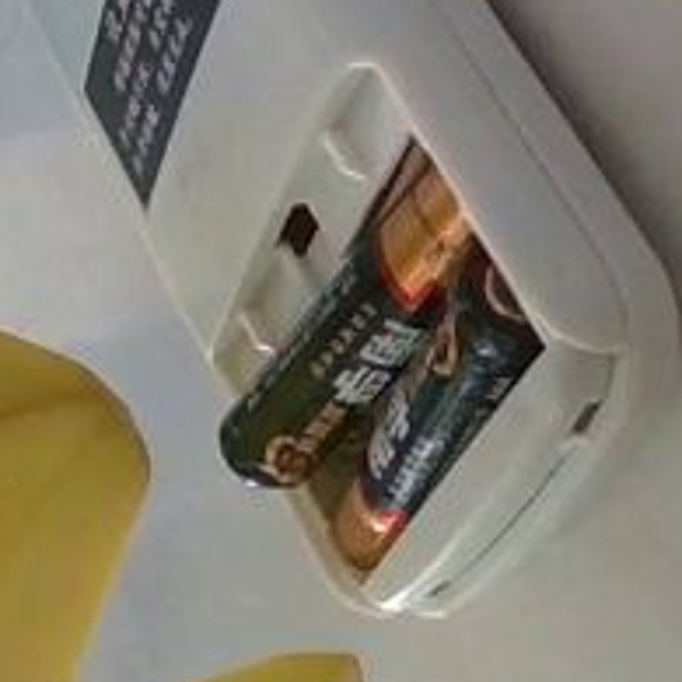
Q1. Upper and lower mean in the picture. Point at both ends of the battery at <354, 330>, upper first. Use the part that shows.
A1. <461, 187> and <242, 478>

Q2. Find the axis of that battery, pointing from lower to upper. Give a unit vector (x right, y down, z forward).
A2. x=0.40, y=-0.55, z=-0.73

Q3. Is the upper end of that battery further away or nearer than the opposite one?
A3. nearer

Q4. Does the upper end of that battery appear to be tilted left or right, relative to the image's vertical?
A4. right

